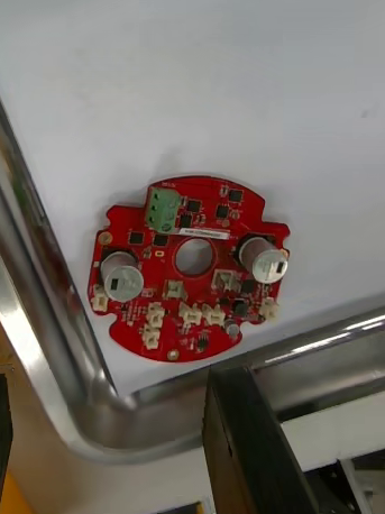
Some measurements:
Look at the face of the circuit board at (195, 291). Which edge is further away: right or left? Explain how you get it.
Normal (right, down, forward): (0.32, 0.40, -0.86)
Result: Right.
